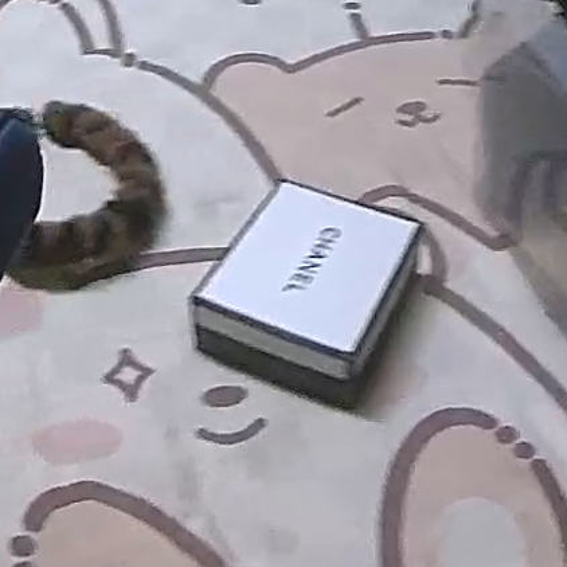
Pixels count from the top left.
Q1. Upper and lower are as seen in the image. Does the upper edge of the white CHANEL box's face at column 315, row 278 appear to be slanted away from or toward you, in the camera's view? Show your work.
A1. Normal (right, down, forward): x=0.02, y=-0.64, z=-0.77
Result: Away

